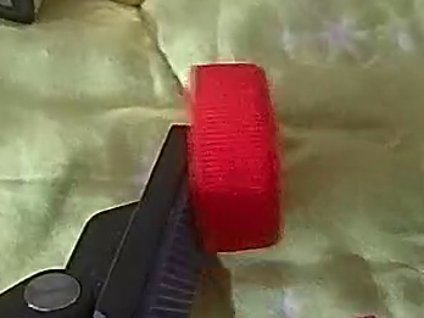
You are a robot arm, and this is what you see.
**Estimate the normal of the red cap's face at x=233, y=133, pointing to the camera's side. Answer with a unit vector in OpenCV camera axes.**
x=-0.03, y=-0.65, z=-0.76

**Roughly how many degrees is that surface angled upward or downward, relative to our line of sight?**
Upward by 42°

